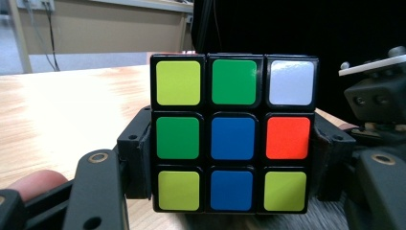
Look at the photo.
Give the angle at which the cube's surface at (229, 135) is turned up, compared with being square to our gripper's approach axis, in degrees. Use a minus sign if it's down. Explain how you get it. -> Normal (right, down, forward): x=-0.04, y=0.14, z=-0.99
Fingers: x=0.00, y=-0.30, z=0.95
Result: 9
